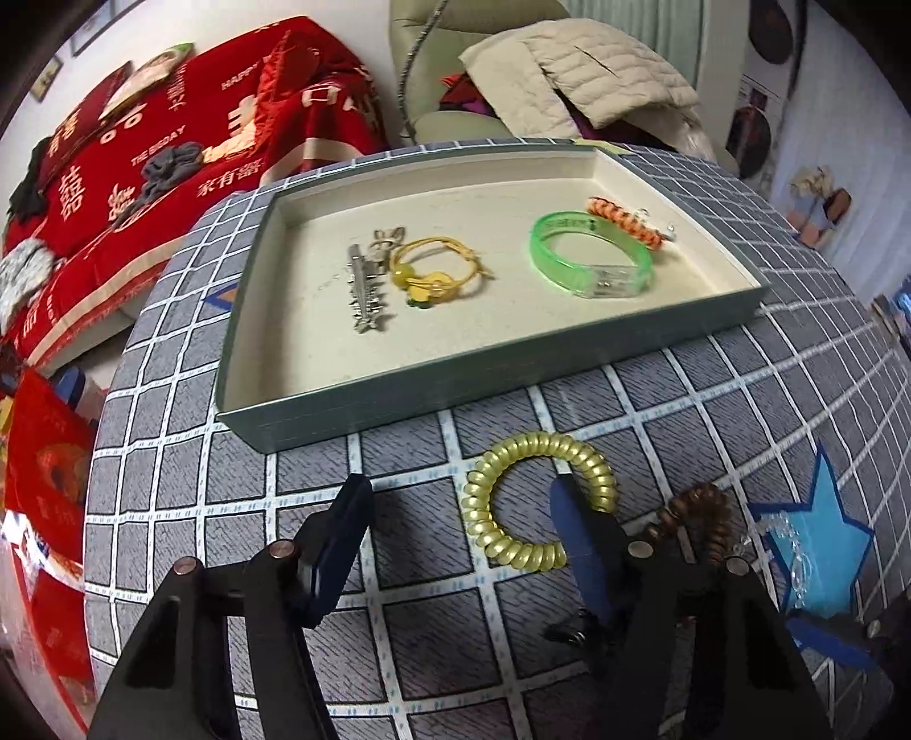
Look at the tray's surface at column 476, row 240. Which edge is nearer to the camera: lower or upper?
lower
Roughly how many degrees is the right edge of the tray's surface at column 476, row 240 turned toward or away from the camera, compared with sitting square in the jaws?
toward by 3°
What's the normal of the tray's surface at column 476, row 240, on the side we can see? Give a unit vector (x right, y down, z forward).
[-0.04, -0.60, -0.80]
